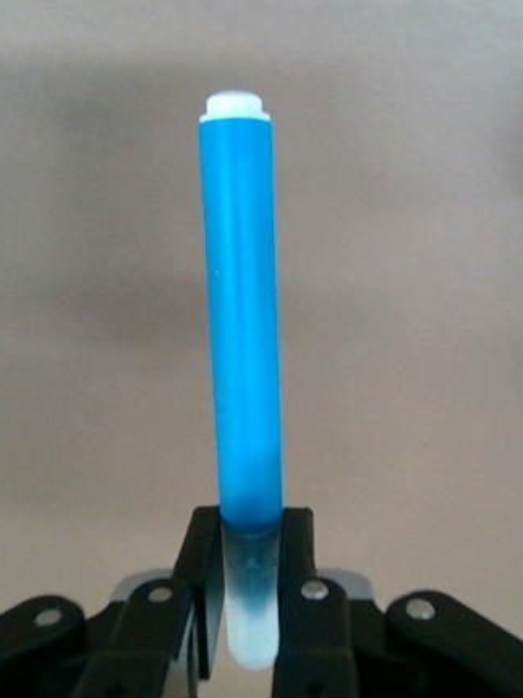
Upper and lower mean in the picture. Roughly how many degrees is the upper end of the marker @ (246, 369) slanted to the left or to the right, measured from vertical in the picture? To the left by 2°
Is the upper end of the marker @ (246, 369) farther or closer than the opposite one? Closer
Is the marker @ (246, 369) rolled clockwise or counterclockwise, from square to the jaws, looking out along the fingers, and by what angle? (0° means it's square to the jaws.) 0°
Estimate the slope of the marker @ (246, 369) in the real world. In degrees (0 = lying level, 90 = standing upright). 10°
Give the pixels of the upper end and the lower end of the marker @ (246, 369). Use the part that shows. (236, 91) and (258, 668)
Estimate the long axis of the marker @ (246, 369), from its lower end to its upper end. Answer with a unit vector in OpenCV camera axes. x=-0.03, y=-0.96, z=-0.29
